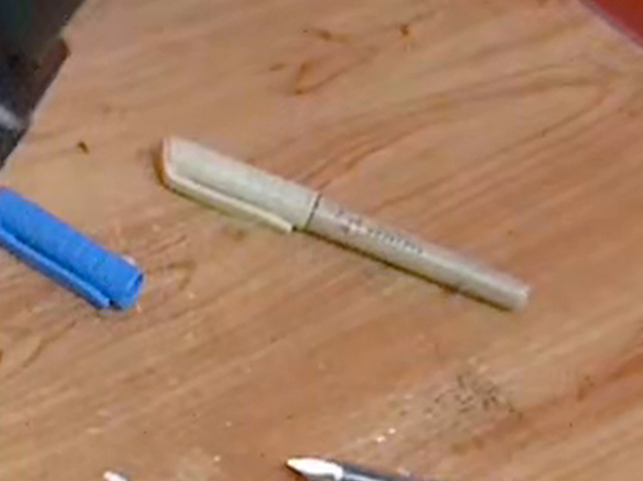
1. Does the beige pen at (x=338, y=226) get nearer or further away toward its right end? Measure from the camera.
Further away.
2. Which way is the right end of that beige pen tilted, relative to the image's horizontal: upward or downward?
Down.
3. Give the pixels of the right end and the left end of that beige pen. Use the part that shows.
(x=527, y=298) and (x=158, y=157)
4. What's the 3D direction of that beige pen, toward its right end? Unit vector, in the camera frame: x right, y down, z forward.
(0.92, 0.37, 0.14)
